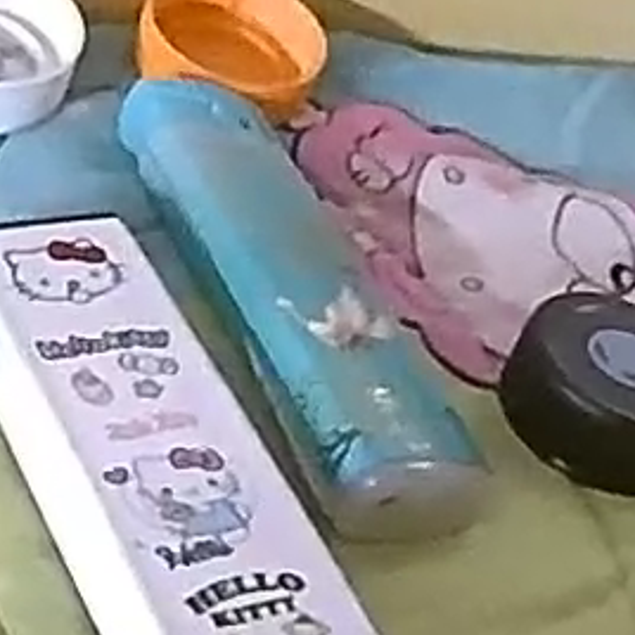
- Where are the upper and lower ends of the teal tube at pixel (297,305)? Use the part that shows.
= (155,71) and (431,544)
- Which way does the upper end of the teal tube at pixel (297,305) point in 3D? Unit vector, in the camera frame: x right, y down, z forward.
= x=-0.39, y=-0.67, z=0.63
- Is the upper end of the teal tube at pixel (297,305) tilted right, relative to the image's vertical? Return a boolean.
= false
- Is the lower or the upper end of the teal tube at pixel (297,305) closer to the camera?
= the lower end
